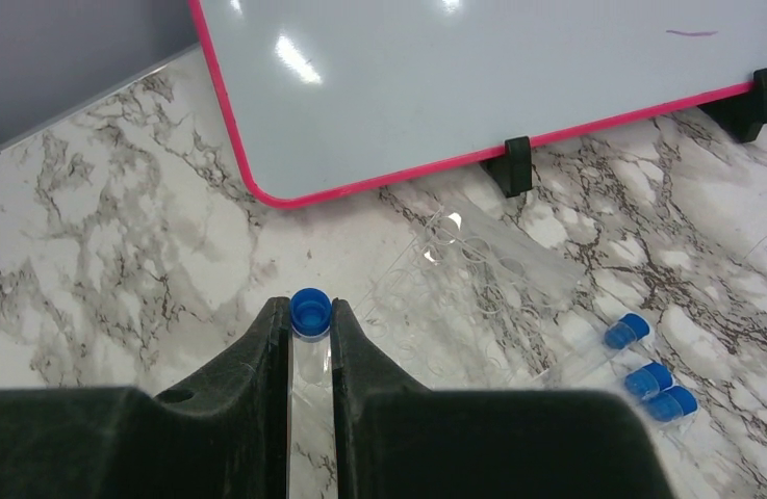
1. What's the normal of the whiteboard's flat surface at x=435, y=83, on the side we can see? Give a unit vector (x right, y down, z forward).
(0.18, 0.30, -0.94)
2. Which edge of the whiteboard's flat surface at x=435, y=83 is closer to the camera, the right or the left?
Left
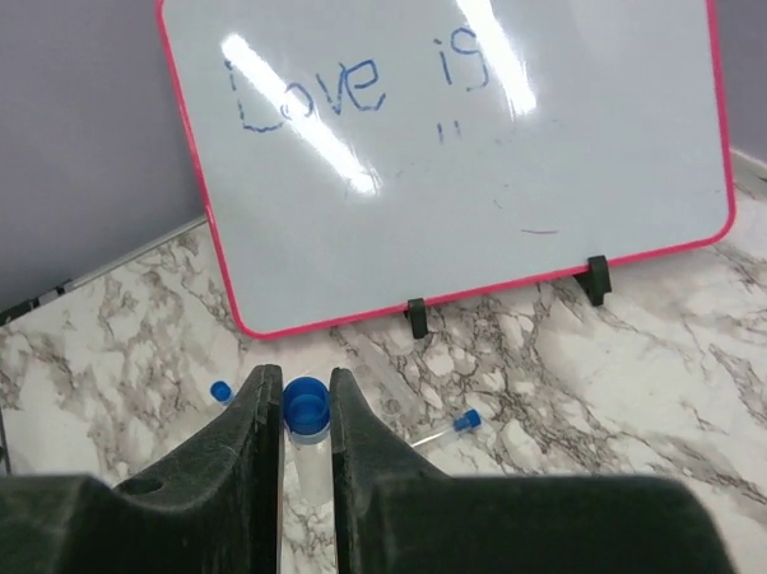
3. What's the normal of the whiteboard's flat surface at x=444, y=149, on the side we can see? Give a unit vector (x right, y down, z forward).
(0.04, 0.14, -0.99)
